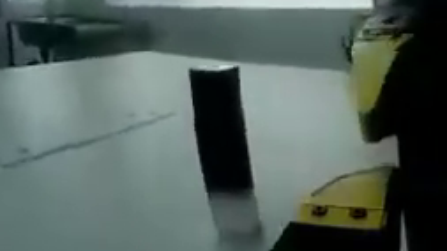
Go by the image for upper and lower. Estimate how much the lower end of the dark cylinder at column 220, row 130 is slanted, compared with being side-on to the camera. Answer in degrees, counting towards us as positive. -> -18
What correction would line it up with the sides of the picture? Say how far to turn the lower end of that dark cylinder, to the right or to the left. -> Turn it left by 8°.
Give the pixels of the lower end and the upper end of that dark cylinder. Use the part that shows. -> column 232, row 193 and column 213, row 67
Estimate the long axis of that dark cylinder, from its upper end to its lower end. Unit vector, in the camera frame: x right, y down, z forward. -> [0.10, 0.95, 0.29]
